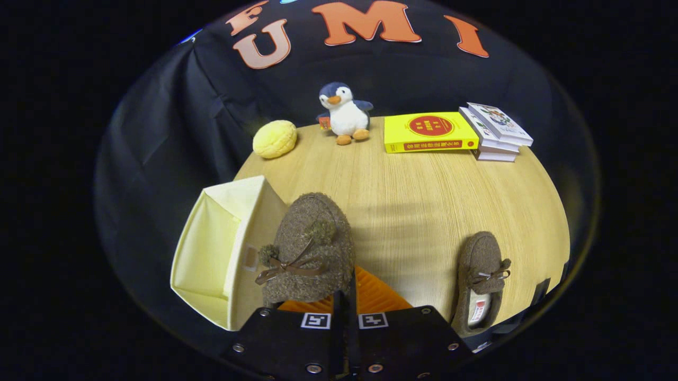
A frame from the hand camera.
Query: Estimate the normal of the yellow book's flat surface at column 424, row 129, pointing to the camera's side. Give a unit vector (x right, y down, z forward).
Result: (-0.38, -0.58, -0.72)
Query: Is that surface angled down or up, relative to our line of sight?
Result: Up
